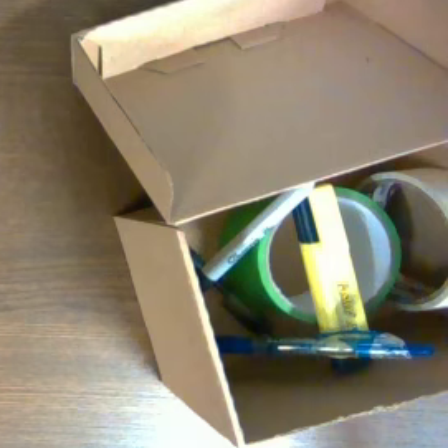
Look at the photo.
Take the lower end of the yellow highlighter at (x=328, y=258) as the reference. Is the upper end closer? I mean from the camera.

Yes.

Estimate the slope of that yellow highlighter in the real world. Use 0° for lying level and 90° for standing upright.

3°.

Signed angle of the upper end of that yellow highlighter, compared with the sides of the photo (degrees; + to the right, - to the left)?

-13

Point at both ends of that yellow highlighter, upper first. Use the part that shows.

(x=311, y=187) and (x=345, y=332)

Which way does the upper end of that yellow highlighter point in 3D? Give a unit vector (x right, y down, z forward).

(-0.21, -0.94, -0.26)

